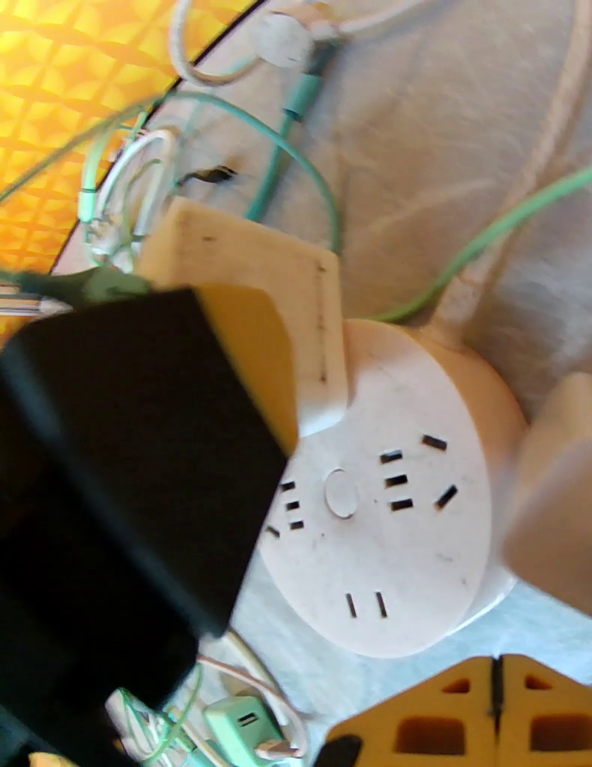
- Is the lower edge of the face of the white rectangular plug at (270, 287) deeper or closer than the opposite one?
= Closer.
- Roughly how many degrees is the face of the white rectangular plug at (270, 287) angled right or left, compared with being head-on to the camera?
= Right by 30 degrees.
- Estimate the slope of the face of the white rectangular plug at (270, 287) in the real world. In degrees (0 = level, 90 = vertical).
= 80 degrees.
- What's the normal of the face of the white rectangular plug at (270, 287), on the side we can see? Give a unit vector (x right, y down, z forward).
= x=0.51, y=-0.21, z=-0.83
